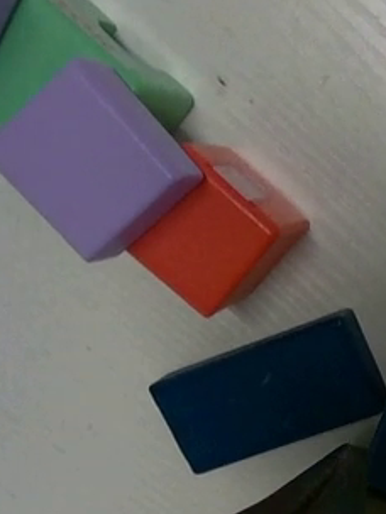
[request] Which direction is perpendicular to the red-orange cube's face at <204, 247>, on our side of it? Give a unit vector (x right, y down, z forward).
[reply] [-0.37, 0.14, -0.92]
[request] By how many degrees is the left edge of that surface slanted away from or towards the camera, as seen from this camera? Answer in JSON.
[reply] {"direction": "away", "degrees": 21}
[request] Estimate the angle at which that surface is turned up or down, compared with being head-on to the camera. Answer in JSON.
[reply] {"direction": "down", "degrees": 8}
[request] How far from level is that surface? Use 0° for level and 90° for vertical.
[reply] 1°
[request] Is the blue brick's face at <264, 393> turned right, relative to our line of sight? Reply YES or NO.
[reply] NO
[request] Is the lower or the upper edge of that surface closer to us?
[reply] upper
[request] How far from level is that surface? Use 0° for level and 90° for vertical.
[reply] 0°
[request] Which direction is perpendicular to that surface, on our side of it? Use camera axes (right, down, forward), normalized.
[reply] [-0.39, 0.13, -0.91]
